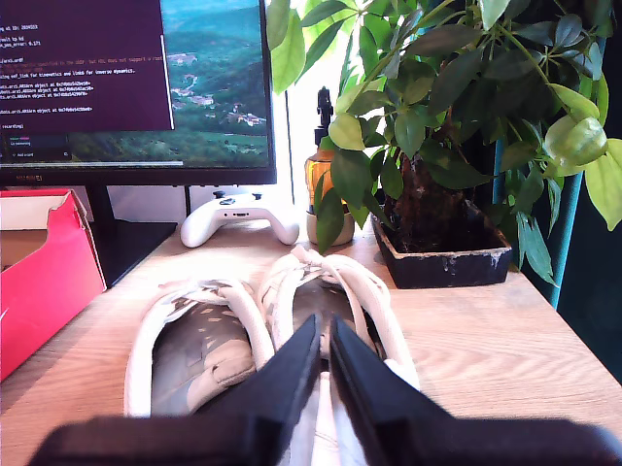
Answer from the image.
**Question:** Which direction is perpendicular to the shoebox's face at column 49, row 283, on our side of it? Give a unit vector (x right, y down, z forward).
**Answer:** (0.98, 0.06, -0.19)

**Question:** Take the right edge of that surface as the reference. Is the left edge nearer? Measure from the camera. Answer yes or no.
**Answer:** Yes.

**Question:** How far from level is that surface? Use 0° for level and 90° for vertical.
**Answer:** 88°.

